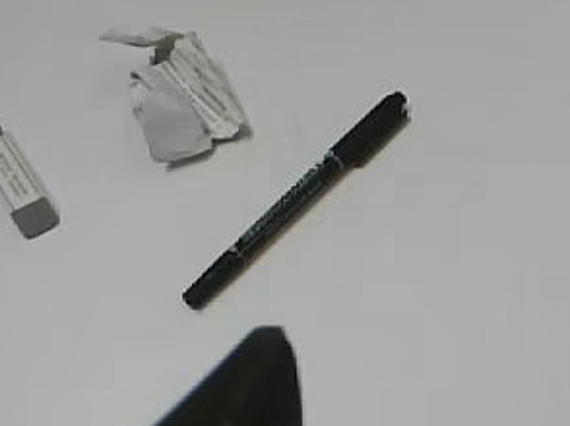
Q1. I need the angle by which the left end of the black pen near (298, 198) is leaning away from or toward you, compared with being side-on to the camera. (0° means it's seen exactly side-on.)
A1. Toward me by 22 degrees.

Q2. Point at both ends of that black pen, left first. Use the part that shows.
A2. (186, 302) and (405, 99)

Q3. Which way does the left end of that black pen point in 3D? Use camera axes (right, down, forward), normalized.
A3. (-0.68, 0.65, -0.34)

